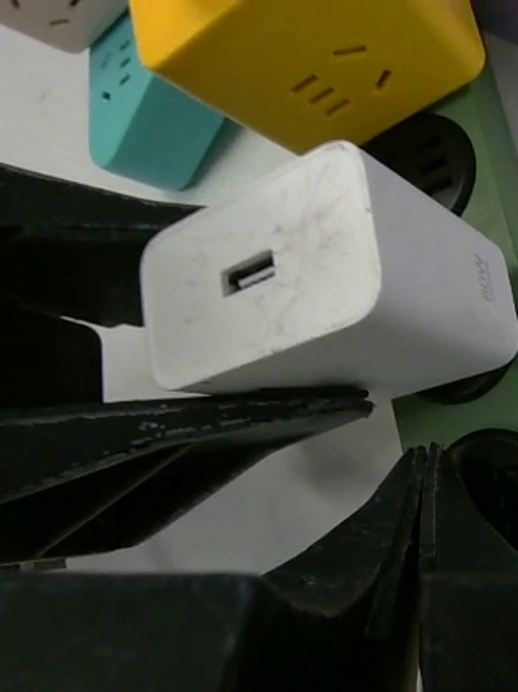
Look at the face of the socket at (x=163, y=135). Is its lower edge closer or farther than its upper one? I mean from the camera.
farther
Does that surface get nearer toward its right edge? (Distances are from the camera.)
no
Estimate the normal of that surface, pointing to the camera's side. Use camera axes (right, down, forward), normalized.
x=0.28, y=0.71, z=-0.64
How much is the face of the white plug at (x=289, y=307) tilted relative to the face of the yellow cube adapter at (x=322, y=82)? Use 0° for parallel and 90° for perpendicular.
89°
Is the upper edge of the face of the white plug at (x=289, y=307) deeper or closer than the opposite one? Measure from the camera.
deeper
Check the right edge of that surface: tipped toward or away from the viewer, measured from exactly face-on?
toward the viewer
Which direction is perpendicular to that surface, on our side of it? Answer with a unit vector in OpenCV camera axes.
x=-0.67, y=-0.11, z=-0.73
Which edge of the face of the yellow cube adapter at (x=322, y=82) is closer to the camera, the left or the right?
the left edge
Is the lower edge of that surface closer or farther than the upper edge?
farther
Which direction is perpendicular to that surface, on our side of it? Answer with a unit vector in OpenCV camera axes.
x=0.16, y=0.93, z=-0.32
